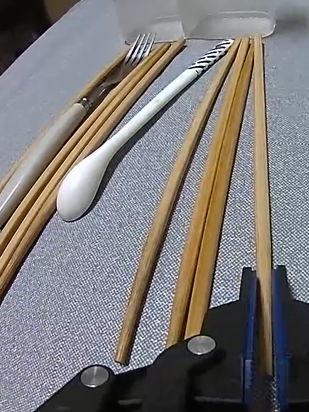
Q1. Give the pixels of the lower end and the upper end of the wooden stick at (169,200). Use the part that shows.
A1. (117,363) and (234,41)

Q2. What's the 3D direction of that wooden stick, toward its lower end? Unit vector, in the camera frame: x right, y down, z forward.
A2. x=-0.31, y=0.80, z=-0.51

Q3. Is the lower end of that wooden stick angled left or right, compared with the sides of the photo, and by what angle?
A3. Left by 20 deg.

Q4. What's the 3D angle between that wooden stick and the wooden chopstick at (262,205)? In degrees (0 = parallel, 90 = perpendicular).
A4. 9 deg.

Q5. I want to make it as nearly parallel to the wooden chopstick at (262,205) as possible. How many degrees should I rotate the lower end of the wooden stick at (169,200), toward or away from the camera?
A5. Turn it toward the camera by 5 deg.

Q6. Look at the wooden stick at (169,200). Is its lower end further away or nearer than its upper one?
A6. Nearer.

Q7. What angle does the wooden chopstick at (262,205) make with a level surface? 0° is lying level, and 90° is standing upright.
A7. 1 deg.

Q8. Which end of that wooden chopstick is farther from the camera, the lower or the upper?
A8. Upper.

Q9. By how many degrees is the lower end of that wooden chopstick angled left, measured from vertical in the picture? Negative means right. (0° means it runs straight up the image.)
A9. -2

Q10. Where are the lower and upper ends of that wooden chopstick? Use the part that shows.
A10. (266,375) and (257,35)

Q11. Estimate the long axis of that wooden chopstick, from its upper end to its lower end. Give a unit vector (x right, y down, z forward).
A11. x=-0.17, y=0.79, z=-0.59

